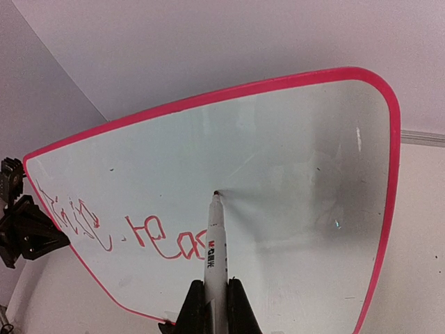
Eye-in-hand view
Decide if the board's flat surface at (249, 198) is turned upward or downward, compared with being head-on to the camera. Down
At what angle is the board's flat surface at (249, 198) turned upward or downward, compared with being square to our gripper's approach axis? Down by 3°
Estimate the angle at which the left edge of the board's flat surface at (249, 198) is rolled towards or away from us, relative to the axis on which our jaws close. Away by 18°
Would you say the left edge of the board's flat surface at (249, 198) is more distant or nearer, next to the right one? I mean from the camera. More distant
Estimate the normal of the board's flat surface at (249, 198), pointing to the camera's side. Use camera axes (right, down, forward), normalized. x=-0.29, y=0.47, z=-0.83
